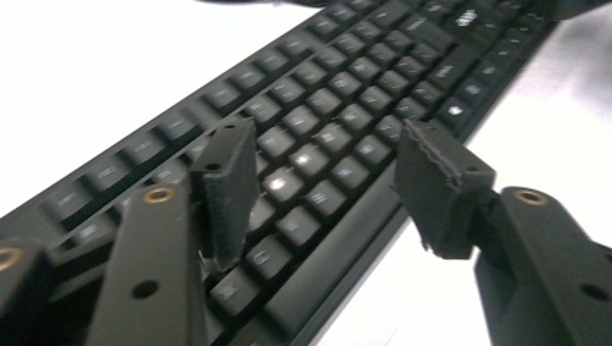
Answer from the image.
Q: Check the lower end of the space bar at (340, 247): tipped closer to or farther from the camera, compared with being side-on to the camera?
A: Closer.
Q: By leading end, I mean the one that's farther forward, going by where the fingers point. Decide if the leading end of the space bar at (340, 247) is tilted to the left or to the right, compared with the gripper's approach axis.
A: Right.
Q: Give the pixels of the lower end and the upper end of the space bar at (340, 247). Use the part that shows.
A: (272, 327) and (404, 172)
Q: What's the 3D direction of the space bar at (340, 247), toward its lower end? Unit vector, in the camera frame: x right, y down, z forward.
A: [-0.66, 0.63, -0.41]
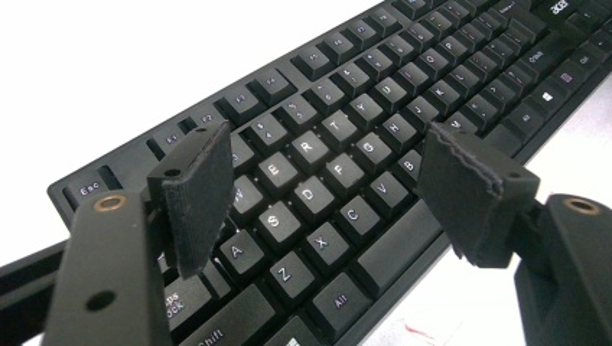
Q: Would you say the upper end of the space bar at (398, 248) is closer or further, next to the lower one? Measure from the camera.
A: Further.
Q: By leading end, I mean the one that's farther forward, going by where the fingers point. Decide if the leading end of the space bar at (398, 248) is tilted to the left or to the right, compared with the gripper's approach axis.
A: Right.
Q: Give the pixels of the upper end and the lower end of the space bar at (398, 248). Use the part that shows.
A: (434, 211) and (362, 284)
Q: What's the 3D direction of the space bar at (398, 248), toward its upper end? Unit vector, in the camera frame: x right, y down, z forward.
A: [0.74, -0.55, 0.38]
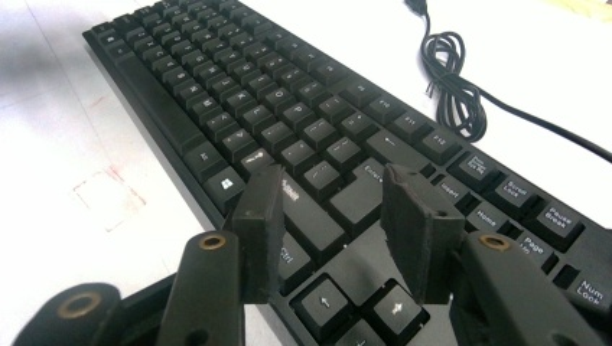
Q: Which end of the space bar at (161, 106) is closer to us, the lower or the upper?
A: Lower.
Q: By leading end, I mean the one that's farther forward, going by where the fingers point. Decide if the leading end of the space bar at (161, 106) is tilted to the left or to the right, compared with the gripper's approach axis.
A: Left.
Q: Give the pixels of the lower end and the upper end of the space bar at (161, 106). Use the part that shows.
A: (194, 147) and (123, 60)
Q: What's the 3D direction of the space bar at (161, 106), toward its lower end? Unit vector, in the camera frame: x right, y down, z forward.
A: [0.63, 0.59, -0.51]
